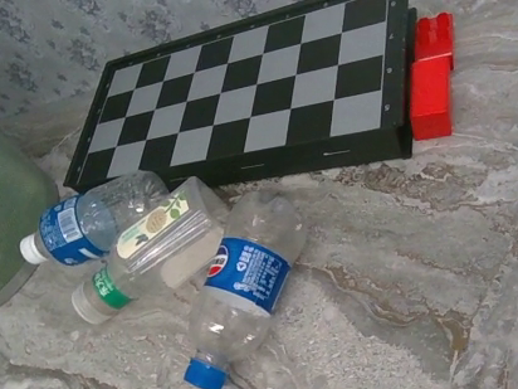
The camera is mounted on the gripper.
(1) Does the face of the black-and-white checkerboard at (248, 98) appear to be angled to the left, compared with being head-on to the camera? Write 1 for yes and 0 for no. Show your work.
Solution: Normal (right, down, forward): [-0.42, -0.56, -0.72]
Result: 1
